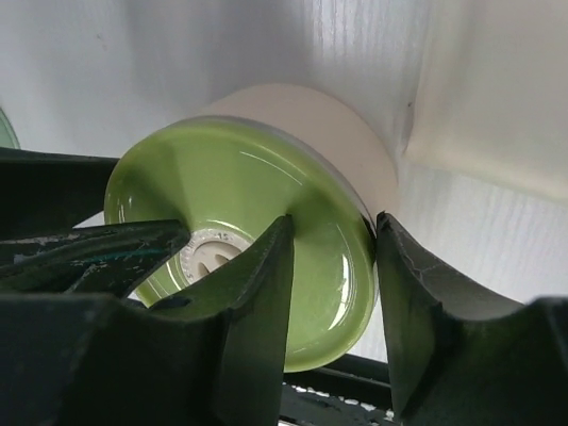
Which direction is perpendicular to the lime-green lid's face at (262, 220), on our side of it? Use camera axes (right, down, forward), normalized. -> x=-0.44, y=0.46, z=-0.77
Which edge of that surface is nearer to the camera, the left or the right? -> right
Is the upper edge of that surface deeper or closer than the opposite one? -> closer
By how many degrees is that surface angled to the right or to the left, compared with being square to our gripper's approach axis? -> left by 22°
